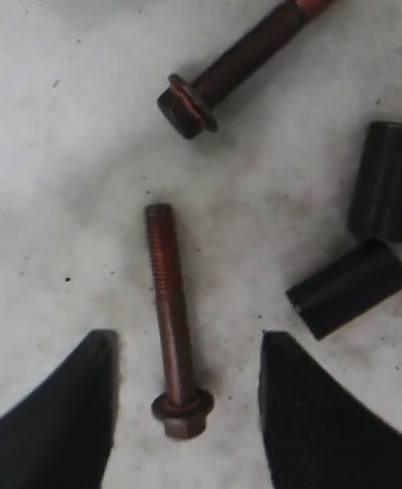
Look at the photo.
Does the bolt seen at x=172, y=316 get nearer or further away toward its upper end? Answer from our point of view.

nearer

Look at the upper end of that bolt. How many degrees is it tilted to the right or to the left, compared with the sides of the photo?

left by 7 degrees

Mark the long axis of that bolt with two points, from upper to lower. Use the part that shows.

x=159, y=204 and x=186, y=439

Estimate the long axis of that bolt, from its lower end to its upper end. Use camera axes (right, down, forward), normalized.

x=-0.10, y=-0.98, z=-0.18

